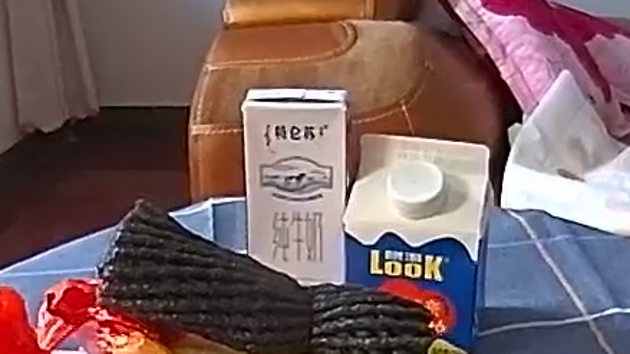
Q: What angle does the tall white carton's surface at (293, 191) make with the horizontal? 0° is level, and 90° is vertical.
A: 88°.
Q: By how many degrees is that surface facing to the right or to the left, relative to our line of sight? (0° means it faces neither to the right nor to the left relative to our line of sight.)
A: 4° to the left.
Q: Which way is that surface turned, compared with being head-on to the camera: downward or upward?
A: Downward.
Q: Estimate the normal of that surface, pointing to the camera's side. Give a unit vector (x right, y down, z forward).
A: x=-0.05, y=0.33, z=-0.94
